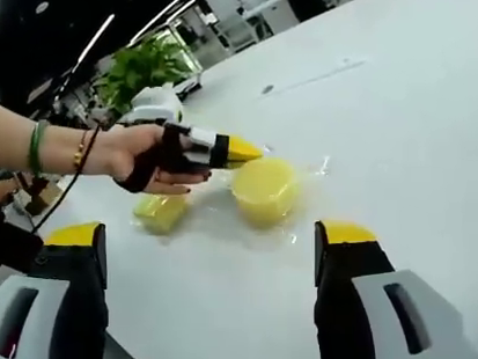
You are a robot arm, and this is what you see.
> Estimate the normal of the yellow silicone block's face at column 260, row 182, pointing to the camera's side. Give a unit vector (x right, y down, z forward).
x=-0.38, y=-0.63, z=-0.68
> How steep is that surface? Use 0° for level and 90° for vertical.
10°
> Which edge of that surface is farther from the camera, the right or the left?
Left
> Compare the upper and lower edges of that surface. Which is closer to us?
Lower
